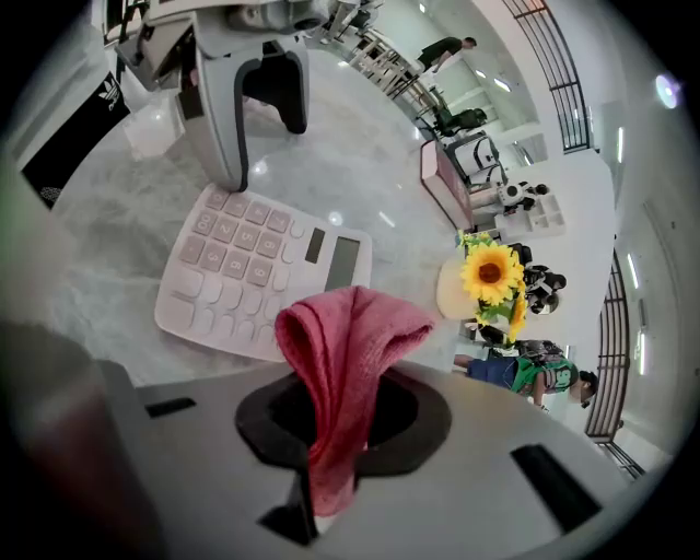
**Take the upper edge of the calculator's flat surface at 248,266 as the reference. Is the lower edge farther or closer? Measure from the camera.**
closer

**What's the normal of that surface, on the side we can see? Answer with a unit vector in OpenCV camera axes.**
(0.47, -0.12, -0.87)

